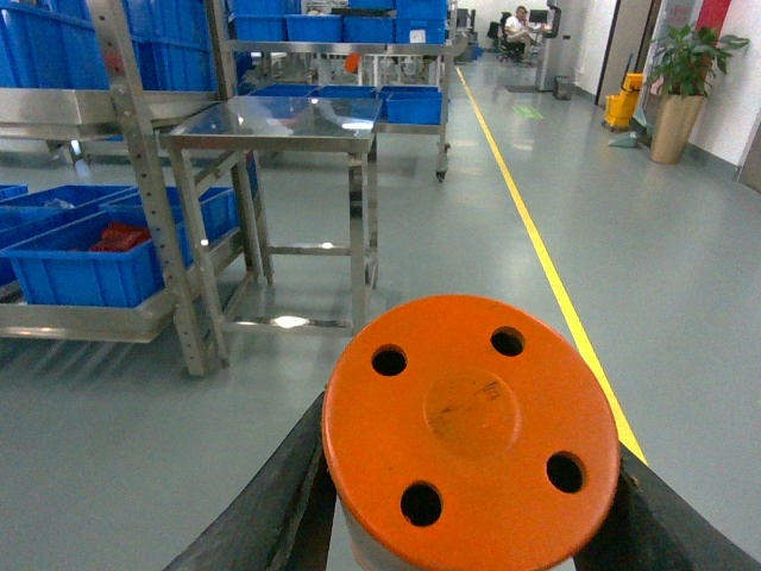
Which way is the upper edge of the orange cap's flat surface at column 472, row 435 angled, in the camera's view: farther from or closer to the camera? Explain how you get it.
Normal (right, down, forward): (-0.02, -0.45, -0.90)
Result: farther
